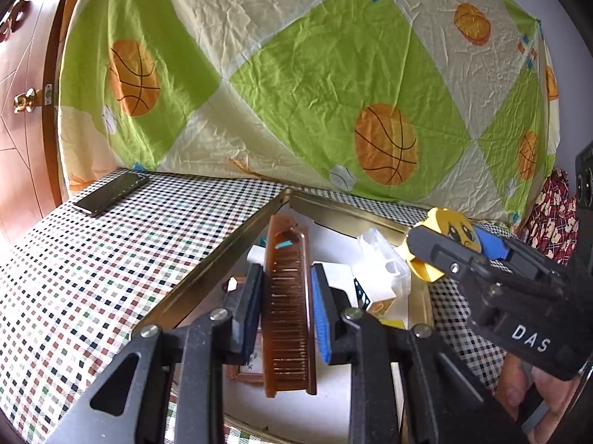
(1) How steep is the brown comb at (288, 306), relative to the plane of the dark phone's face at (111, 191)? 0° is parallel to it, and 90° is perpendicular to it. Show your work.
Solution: Ends: upper (285, 213); lower (290, 397)
Axis, lower to upper (right, down, forward): (-0.05, -0.85, 0.53)
Other normal: (0.17, -0.83, -0.53)
Result: 25°
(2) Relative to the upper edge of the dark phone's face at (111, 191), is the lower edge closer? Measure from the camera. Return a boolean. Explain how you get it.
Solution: Normal (right, down, forward): (0.17, -0.83, -0.53)
Result: true
